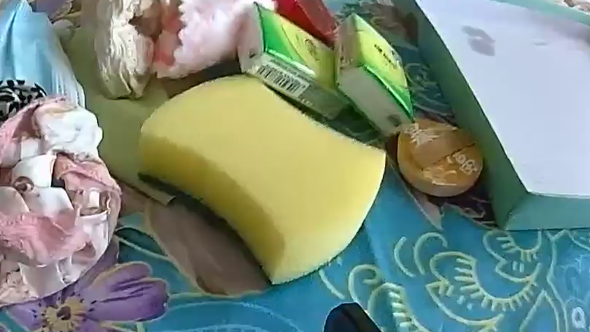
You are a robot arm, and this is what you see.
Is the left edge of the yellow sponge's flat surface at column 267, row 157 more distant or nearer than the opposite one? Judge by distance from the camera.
nearer
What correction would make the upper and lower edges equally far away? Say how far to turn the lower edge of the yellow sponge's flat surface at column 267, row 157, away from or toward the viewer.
turn it 48 degrees away from the viewer
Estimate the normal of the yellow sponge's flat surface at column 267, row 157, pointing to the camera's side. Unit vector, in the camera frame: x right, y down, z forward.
[0.23, -0.72, -0.66]
